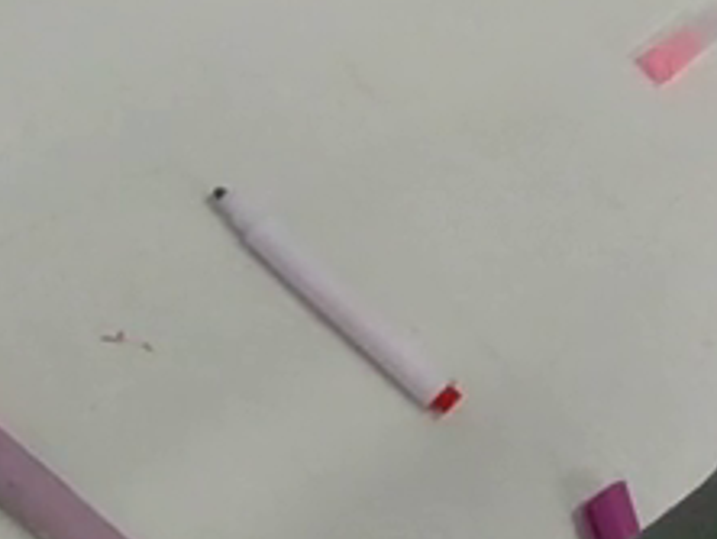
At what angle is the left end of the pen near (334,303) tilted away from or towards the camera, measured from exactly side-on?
Away by 10°.
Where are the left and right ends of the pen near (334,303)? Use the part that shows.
(213,193) and (450,408)
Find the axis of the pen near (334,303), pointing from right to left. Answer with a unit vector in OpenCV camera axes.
[-0.71, -0.69, 0.17]
